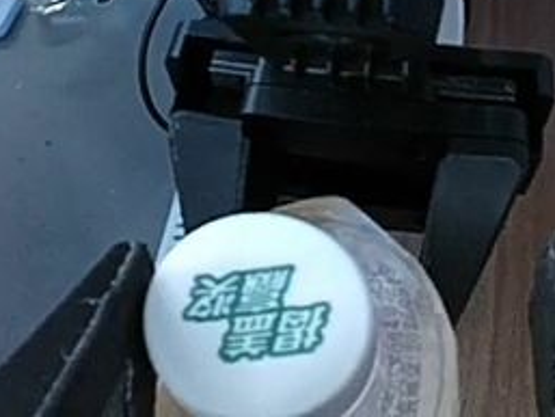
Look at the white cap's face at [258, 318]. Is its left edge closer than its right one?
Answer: no
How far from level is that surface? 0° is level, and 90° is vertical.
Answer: 19 deg
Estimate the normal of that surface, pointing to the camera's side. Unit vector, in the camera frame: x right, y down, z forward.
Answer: x=-0.17, y=-0.24, z=-0.95
